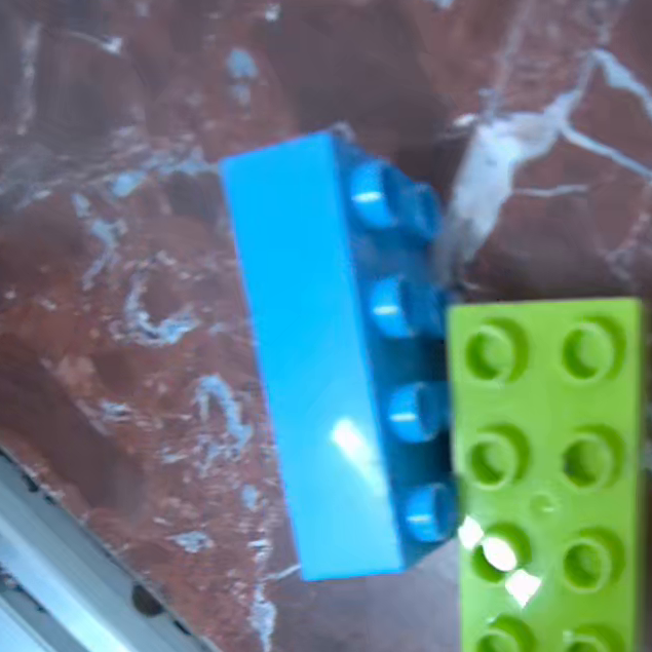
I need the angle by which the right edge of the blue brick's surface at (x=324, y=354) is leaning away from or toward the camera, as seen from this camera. 30° toward the camera
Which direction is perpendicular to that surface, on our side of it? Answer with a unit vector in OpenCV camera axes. (-0.49, 0.00, -0.87)
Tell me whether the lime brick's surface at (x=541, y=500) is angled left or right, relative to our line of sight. left
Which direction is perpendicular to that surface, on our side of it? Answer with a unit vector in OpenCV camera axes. (-0.48, -0.02, -0.88)
